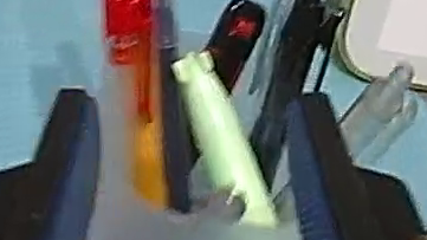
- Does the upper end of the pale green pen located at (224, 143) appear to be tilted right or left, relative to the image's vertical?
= left
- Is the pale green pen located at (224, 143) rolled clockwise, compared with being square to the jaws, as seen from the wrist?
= no
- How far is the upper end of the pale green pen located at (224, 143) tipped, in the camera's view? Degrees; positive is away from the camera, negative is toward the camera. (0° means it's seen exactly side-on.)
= 14
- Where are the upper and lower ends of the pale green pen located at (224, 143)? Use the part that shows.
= (183, 56) and (266, 230)
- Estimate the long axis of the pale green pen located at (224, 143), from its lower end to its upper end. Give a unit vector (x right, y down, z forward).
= (-0.41, -0.87, 0.28)
